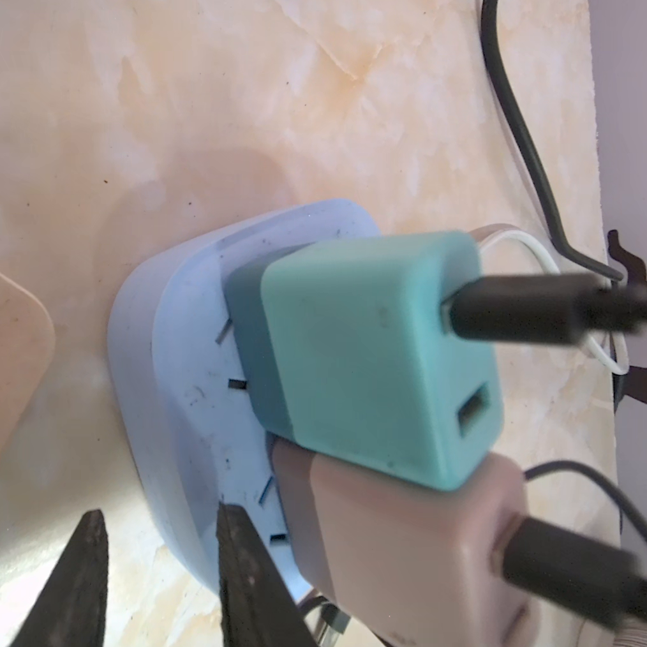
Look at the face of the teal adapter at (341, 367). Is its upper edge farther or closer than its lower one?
Closer.
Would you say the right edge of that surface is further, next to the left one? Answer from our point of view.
Nope.
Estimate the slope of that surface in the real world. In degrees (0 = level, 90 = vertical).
88 deg.
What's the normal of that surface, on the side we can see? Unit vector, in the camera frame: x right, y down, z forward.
x=-0.55, y=0.35, z=-0.75
